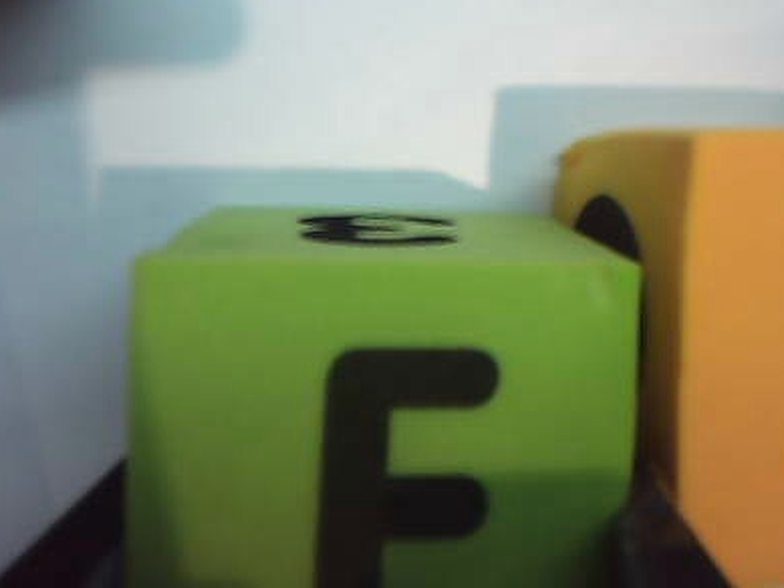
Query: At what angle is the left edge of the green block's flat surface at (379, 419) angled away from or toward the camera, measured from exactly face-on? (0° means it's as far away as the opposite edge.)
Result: 2° toward.
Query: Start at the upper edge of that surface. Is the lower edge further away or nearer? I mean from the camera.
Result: Further away.
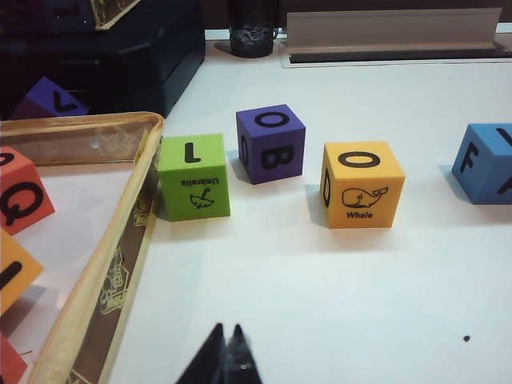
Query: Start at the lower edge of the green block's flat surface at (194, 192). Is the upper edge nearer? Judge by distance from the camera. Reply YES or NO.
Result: YES
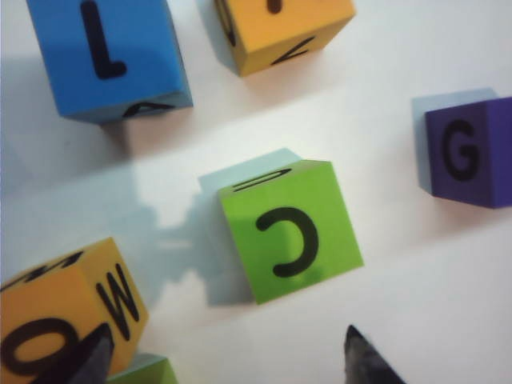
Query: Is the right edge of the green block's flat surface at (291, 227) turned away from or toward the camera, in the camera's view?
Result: Away.
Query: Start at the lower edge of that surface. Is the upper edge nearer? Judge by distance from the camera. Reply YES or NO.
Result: YES
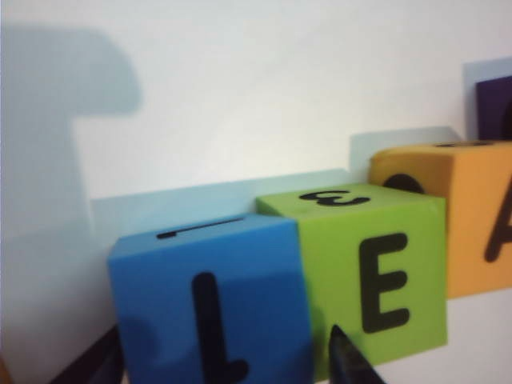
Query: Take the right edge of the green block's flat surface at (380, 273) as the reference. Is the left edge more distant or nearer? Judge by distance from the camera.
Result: Nearer.
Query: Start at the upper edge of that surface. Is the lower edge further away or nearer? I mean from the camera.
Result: Further away.
